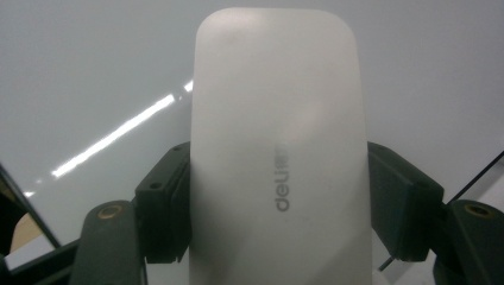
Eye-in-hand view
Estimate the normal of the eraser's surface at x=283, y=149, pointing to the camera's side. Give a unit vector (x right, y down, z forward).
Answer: [0.03, -0.14, -0.99]
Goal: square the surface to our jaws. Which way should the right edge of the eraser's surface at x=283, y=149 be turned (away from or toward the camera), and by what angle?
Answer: turn it 2 deg toward the camera
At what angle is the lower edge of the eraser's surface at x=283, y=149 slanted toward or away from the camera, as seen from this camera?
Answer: 7 deg toward
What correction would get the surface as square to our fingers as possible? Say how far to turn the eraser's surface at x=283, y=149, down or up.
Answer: turn it 27 deg down
